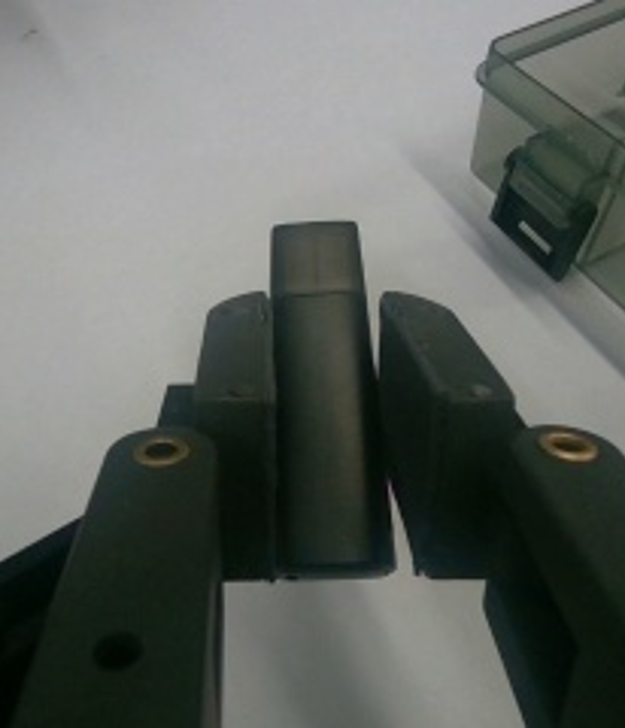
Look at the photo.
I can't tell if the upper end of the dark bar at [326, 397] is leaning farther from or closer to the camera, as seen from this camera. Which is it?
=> farther
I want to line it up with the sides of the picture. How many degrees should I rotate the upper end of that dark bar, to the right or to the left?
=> turn it right by 4 deg
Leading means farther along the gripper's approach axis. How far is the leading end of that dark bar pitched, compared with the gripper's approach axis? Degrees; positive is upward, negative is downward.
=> 39
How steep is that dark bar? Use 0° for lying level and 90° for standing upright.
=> 0 deg
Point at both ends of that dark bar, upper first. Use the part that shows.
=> [312, 223] and [340, 576]
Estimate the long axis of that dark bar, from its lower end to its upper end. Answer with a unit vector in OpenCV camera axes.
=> x=-0.05, y=-0.83, z=0.55
